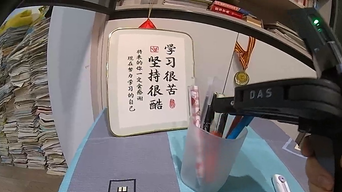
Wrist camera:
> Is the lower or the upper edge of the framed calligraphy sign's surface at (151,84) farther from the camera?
upper
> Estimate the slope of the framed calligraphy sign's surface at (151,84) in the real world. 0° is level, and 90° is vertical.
65°
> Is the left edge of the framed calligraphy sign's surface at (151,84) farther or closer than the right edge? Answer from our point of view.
closer
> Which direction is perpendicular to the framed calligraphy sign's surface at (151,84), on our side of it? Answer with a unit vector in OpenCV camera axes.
[0.37, -0.13, -0.92]
